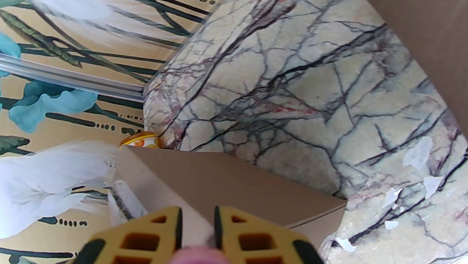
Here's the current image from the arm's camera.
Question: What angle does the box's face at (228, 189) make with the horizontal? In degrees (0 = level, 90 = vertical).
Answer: 90°

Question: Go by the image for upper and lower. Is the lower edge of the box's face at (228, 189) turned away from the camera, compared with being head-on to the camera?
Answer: No

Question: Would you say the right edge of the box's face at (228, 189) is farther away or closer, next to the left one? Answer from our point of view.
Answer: Farther away

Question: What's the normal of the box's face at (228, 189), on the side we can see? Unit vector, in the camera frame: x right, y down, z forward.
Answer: (0.20, -0.97, -0.13)

